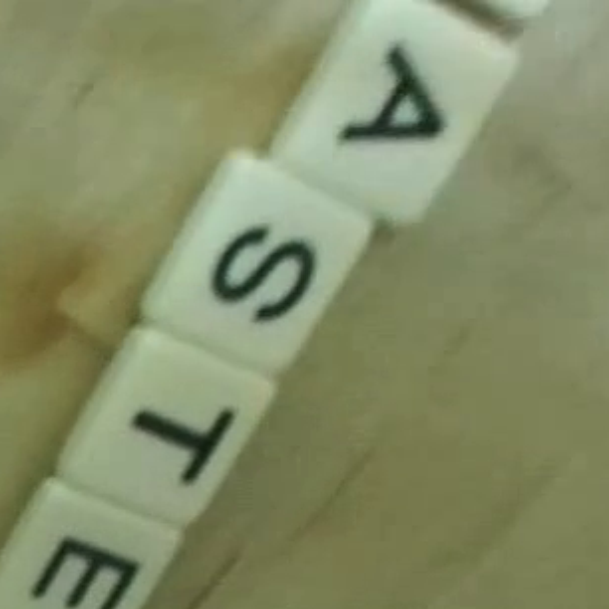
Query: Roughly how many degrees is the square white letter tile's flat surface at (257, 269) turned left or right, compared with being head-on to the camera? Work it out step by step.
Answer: Normal (right, down, forward): [0.49, 0.26, -0.83]
Result: 29° right.
